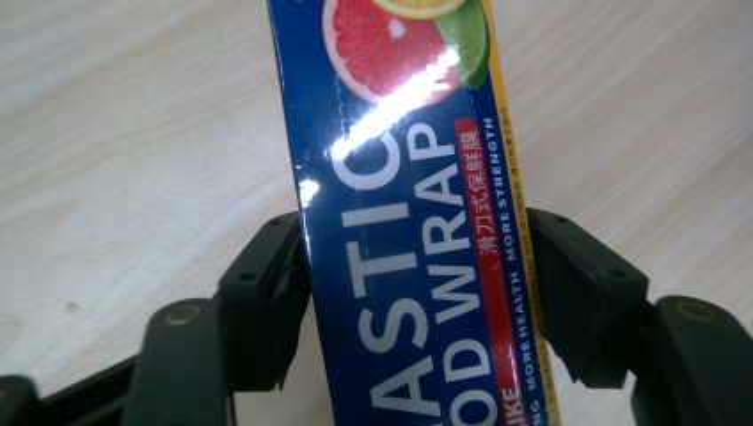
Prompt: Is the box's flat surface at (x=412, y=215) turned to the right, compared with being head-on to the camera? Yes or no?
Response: Yes.

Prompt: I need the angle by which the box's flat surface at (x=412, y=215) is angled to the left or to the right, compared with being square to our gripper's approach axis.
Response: 8 deg right.

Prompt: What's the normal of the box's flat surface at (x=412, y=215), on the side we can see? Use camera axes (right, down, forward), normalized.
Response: (0.14, -0.04, -0.99)

